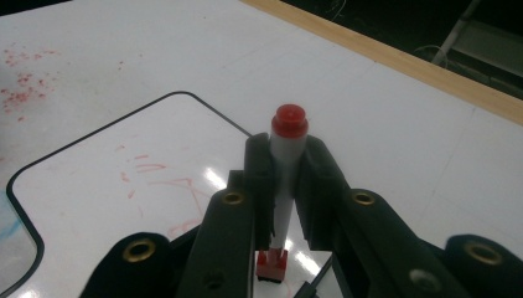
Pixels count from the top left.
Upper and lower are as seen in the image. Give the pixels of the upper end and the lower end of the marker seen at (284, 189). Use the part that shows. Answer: (293, 104) and (273, 281)
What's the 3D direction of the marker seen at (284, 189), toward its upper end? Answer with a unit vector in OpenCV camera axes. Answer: (0.04, -0.85, -0.52)
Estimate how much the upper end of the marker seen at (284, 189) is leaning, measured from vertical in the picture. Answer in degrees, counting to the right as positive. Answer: 6
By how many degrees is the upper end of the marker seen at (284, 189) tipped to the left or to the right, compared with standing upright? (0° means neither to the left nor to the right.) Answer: left by 7°
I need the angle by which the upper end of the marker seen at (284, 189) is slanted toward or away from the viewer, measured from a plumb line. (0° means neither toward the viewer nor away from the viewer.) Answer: away by 15°
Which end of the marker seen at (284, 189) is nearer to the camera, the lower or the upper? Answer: upper
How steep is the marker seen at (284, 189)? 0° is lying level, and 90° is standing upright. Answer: 73°
